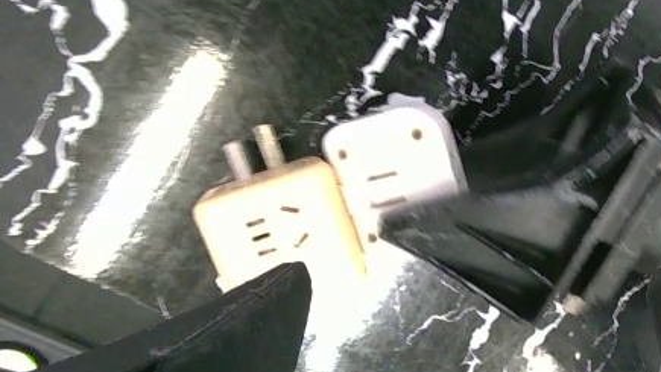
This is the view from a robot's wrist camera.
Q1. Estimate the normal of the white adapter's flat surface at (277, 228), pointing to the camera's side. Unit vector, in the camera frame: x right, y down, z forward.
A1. (0.00, 0.19, -0.98)

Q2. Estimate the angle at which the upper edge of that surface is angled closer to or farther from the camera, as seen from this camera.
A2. 15 deg closer.

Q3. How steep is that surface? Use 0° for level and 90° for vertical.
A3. 4 deg.

